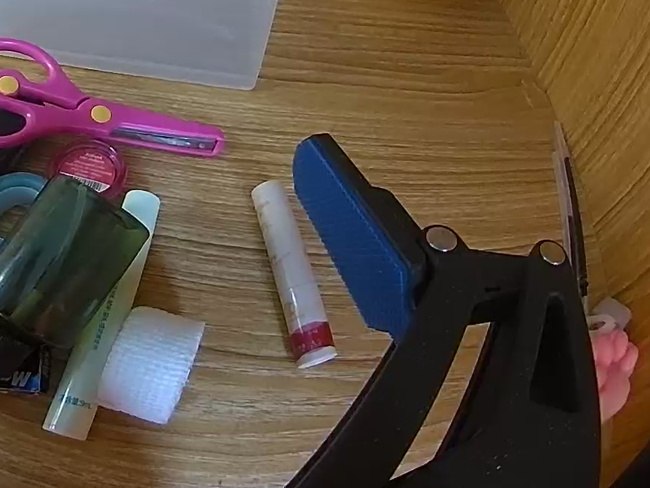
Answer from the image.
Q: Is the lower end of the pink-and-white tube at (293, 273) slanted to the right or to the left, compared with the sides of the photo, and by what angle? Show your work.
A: Ends: lower (317, 364); upper (265, 182)
Result: to the right by 16 degrees
